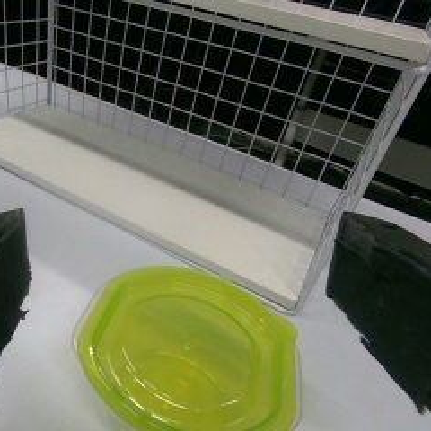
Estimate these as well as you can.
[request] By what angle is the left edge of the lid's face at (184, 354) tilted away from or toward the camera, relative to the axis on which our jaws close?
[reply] 8 deg toward
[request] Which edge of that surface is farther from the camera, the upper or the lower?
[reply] upper
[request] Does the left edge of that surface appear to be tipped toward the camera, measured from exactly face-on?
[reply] yes
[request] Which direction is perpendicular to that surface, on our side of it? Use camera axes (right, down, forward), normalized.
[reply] [0.25, -0.83, -0.50]
